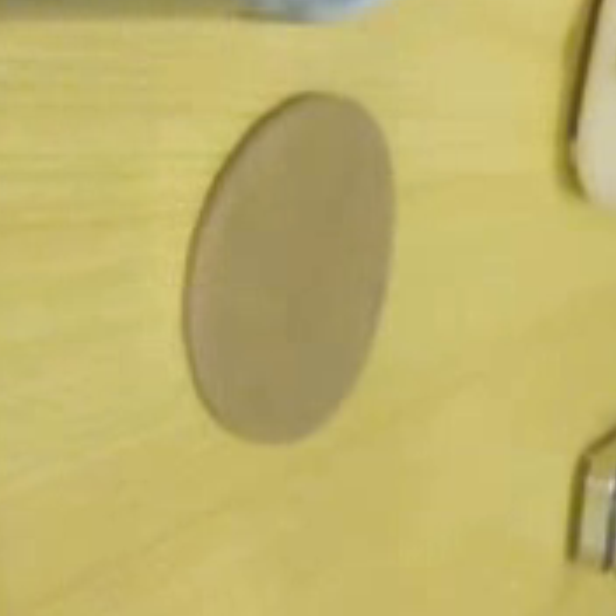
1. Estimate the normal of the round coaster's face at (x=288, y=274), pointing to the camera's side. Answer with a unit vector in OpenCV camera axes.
x=0.83, y=0.18, z=-0.52
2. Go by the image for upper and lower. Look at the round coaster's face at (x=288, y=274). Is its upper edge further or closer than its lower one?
closer
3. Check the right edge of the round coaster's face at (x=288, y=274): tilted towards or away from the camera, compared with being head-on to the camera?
away from the camera
